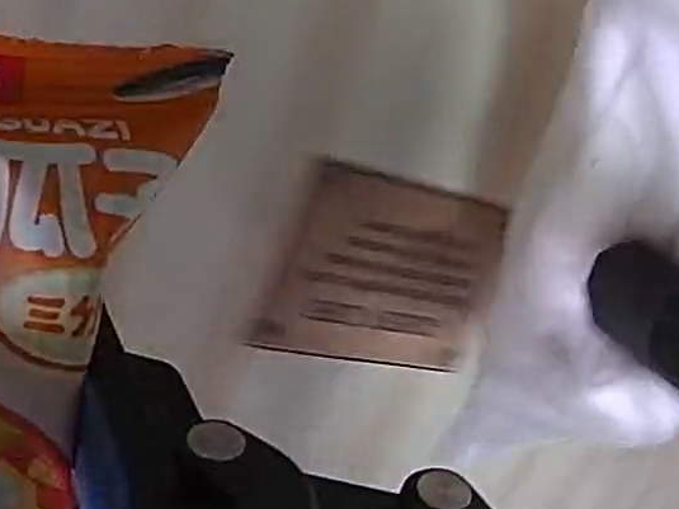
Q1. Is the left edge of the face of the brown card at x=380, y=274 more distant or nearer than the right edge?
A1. nearer

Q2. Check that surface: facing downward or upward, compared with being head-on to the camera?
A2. down

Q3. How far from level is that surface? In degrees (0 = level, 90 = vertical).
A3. 0 degrees

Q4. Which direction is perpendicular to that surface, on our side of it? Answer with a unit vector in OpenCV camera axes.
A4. x=0.47, y=0.41, z=-0.78

